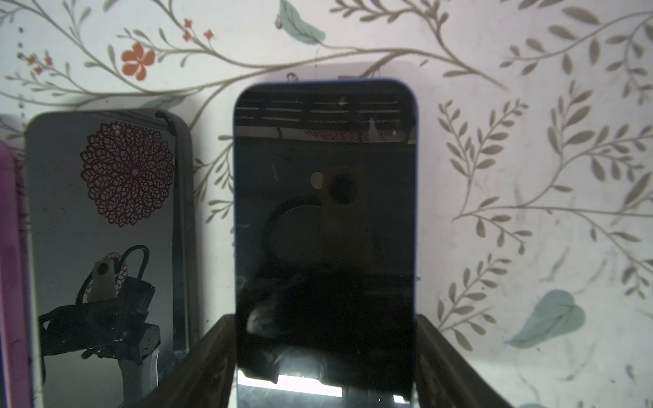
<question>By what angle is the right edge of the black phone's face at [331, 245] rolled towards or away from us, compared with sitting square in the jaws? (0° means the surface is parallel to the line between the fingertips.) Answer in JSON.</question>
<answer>{"direction": "towards", "degrees": 6}</answer>
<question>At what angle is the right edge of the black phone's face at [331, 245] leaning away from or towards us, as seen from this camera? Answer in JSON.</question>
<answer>{"direction": "towards", "degrees": 3}</answer>
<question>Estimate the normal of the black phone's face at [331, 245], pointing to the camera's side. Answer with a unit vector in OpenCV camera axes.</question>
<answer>x=-0.08, y=0.05, z=-1.00</answer>
